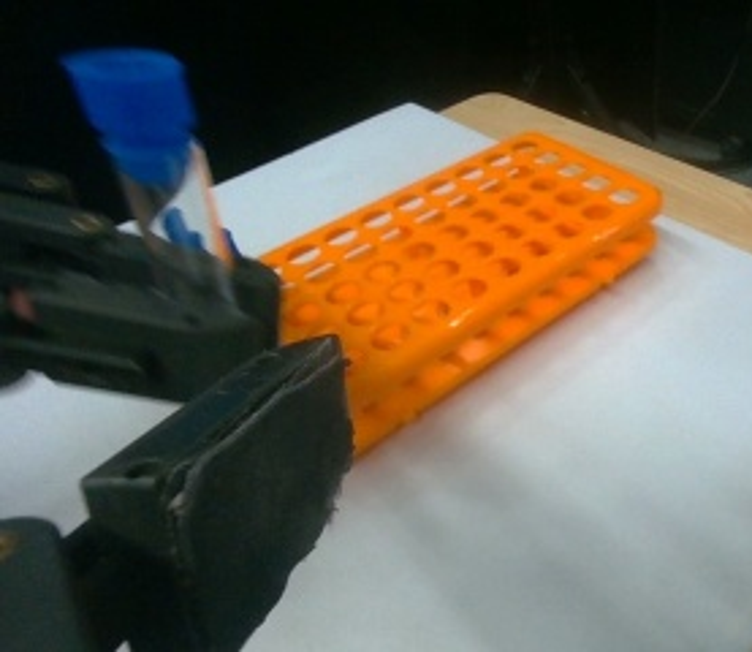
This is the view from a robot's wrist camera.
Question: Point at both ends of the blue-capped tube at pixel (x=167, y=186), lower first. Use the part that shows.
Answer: (x=208, y=305) and (x=118, y=49)

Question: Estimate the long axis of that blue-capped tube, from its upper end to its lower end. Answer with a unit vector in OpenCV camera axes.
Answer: [0.10, 0.78, 0.62]

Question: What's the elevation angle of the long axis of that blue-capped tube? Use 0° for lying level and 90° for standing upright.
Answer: 79°

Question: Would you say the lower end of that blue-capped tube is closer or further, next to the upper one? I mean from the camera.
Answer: further

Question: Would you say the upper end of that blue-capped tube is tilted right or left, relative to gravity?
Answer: right

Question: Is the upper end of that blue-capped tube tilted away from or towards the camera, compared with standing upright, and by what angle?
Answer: towards by 1°

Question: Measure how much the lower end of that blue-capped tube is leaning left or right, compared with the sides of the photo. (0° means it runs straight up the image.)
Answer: right by 19°

